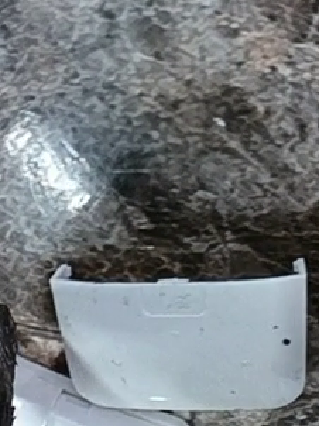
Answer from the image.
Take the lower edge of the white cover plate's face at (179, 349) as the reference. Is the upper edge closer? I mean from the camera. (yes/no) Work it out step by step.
Normal (right, down, forward): x=-0.17, y=0.29, z=-0.94
Result: yes
